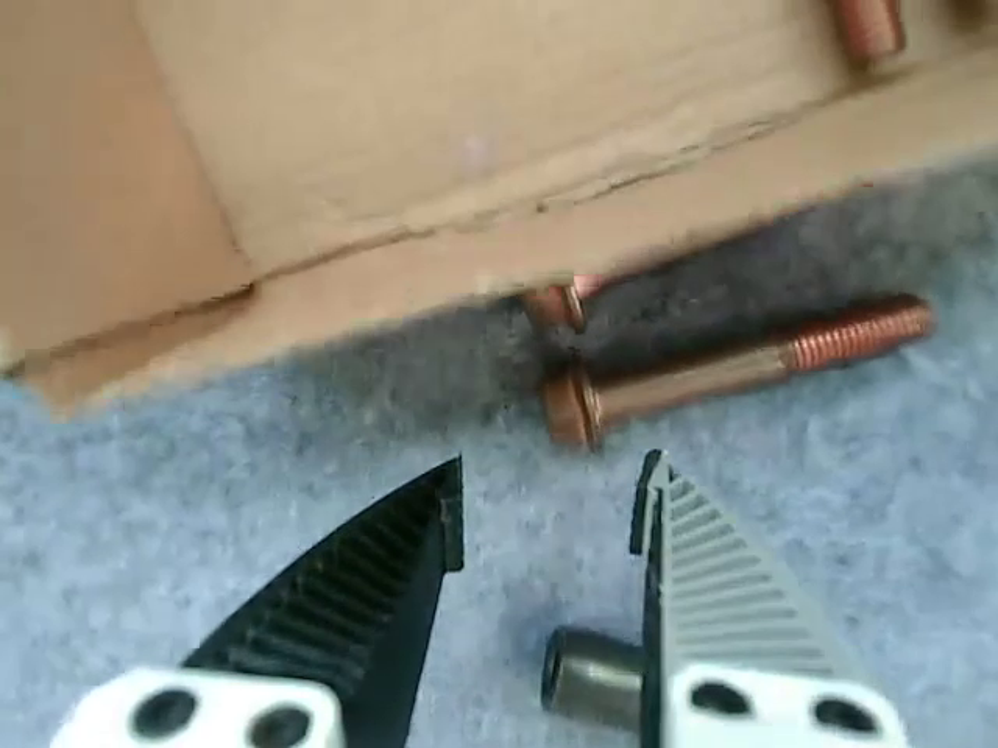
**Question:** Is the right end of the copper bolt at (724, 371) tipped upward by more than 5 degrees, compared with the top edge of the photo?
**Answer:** Yes.

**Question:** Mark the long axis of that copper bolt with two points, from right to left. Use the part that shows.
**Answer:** (933, 314) and (546, 420)

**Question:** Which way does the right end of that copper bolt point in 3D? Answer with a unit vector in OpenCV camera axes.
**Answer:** x=0.96, y=-0.26, z=0.01

